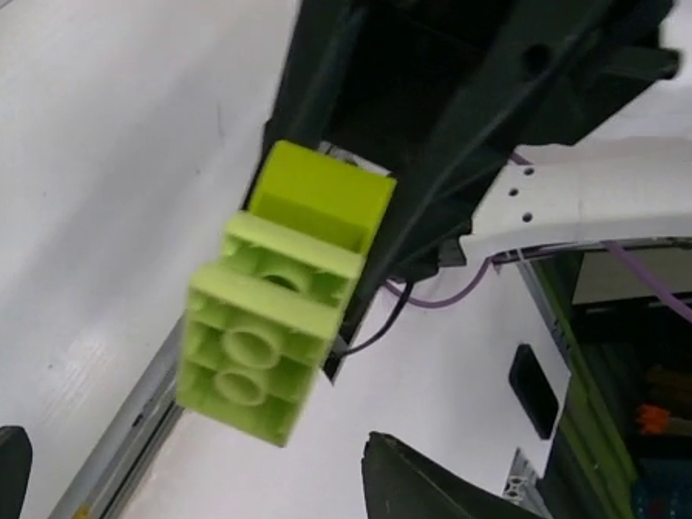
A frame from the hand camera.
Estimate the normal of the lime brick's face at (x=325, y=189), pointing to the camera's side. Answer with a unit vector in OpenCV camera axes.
[0.09, -0.39, -0.92]
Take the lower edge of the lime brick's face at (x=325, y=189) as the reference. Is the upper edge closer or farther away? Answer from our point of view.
farther away
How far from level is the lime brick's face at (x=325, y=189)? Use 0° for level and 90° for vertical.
47°
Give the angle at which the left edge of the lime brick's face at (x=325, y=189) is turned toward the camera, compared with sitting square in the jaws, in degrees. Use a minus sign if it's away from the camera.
-6
